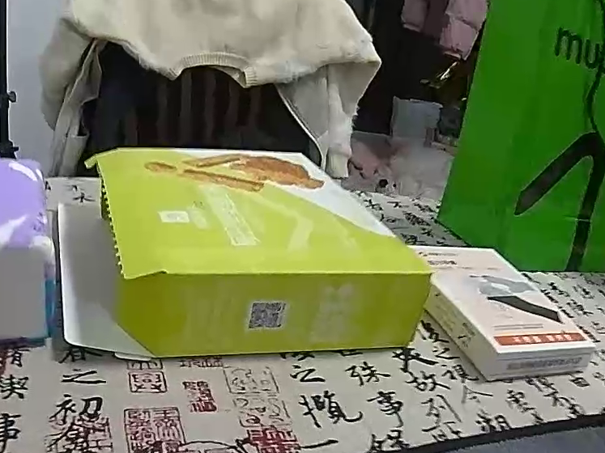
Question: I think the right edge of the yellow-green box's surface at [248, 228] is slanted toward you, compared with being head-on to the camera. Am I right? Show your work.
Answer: Normal (right, down, forward): (0.18, -0.90, -0.40)
Result: no

